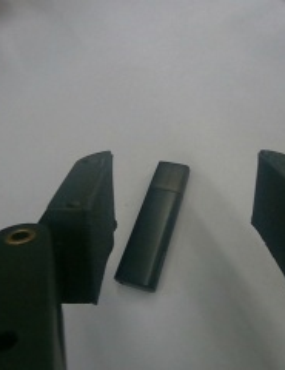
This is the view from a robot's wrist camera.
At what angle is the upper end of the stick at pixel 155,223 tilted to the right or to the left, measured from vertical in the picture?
18° right
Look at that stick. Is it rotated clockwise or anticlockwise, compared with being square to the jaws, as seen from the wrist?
clockwise
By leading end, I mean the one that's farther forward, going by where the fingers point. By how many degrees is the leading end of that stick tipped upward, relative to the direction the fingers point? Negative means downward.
44
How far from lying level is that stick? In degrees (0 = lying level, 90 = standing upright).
1°
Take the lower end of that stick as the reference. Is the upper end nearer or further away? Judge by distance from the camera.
further away
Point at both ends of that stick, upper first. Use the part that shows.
176,161 and 134,287
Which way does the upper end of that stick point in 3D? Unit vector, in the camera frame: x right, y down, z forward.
[0.32, -0.85, 0.43]
